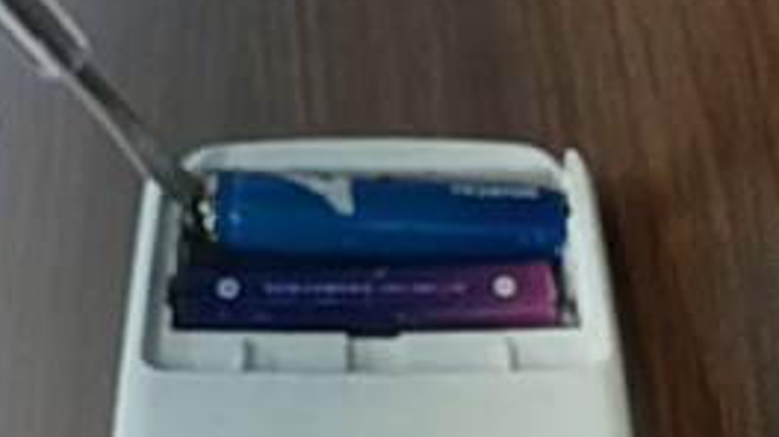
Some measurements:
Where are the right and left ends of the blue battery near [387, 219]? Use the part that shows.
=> [567, 228] and [207, 208]
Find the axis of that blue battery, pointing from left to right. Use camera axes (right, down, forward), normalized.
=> (0.99, 0.05, 0.09)
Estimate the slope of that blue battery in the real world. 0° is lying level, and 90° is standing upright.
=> 60°
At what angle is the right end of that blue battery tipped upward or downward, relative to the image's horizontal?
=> 3° down
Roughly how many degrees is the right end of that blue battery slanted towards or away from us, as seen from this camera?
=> 5° away
